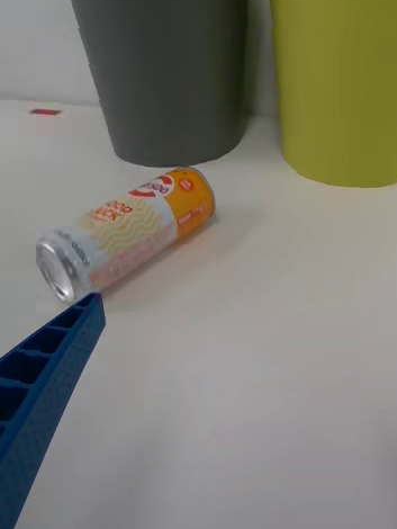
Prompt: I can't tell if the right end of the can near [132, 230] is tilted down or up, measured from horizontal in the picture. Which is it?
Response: Up.

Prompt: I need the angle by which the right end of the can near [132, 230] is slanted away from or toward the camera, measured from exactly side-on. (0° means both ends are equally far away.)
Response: Away by 28 deg.

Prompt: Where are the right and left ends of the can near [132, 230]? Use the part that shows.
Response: [207, 182] and [49, 285]

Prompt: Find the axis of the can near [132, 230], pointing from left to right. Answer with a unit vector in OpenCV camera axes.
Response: (0.66, -0.54, 0.52)

